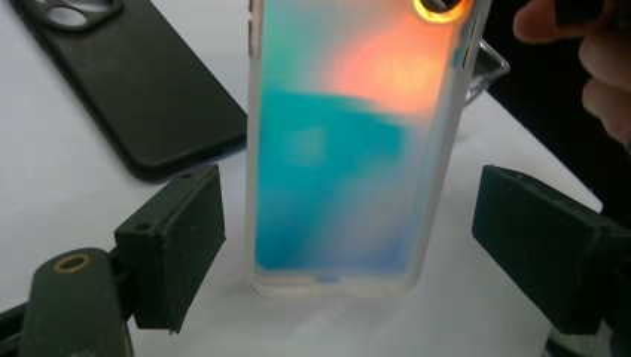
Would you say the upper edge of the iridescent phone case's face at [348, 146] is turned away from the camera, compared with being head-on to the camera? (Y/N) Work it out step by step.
Normal (right, down, forward): [0.16, 0.35, -0.92]
Result: N
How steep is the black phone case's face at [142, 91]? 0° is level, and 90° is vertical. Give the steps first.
Normal (right, down, forward): [0.42, -0.54, -0.73]
Up: [0.41, -0.54, -0.73]
Result: 0 deg.
